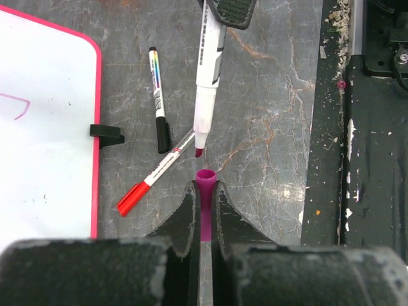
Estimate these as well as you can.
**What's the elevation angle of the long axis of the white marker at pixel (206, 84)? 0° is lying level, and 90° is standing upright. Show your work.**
Ends: upper (215, 2); lower (199, 157)
Axis, lower to upper (right, down, forward): (0.10, -0.89, -0.44)
Up: (-0.21, -0.32, -0.93)
Result: 42°

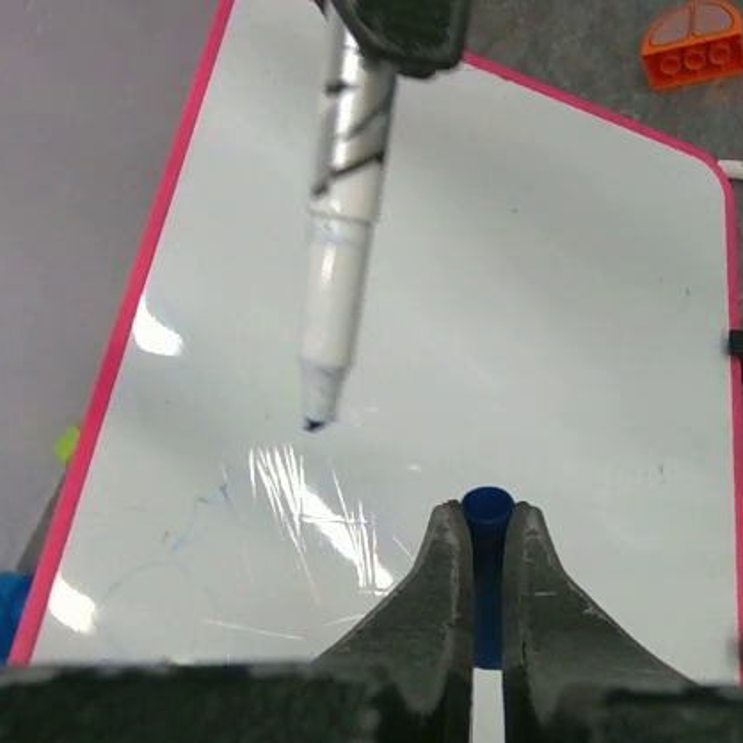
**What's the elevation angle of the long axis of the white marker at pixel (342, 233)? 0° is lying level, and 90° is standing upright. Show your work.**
Ends: upper (367, 12); lower (319, 432)
Axis, lower to upper (right, down, forward): (0.13, -0.94, -0.30)
Up: (-0.52, -0.45, -0.72)
Result: 35°

